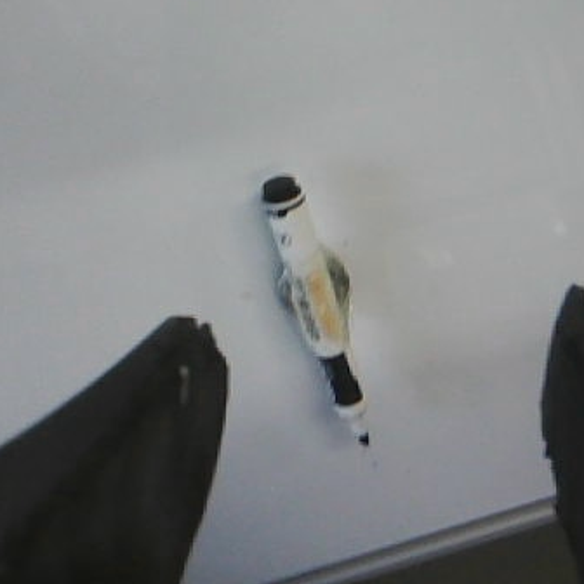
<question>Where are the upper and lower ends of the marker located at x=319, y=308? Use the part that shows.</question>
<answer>x=277, y=176 and x=363, y=446</answer>
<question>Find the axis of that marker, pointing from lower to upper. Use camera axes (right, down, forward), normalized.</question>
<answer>(-0.27, -0.80, -0.53)</answer>
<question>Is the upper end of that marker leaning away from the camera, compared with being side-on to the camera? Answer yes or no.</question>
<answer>no</answer>
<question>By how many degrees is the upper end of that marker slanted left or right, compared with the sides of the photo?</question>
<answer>18 degrees left</answer>
